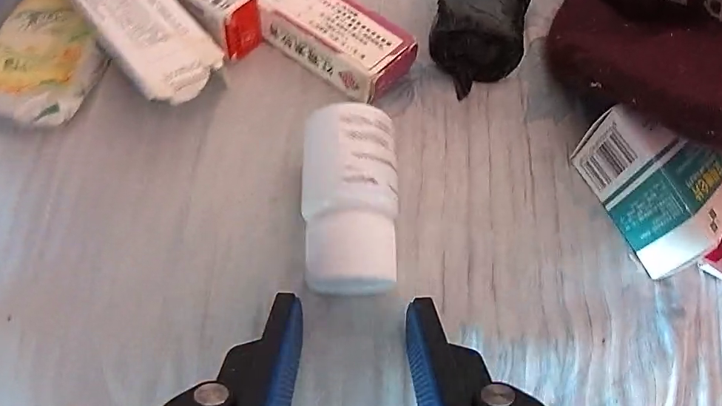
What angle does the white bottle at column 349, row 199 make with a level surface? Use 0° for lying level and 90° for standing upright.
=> 6°.
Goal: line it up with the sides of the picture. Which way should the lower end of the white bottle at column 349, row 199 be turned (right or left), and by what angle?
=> Turn it 2° left.
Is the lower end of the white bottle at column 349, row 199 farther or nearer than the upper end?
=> Nearer.
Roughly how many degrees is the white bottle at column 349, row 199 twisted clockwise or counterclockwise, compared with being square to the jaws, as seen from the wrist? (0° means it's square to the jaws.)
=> 2° counterclockwise.
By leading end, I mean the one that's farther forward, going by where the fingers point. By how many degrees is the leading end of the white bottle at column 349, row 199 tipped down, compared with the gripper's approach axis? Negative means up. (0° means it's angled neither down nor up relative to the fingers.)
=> -54
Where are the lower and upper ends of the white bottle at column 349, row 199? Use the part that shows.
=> column 352, row 295 and column 346, row 103
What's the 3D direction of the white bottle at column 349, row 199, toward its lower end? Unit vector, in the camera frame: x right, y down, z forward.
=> x=0.04, y=0.94, z=-0.33
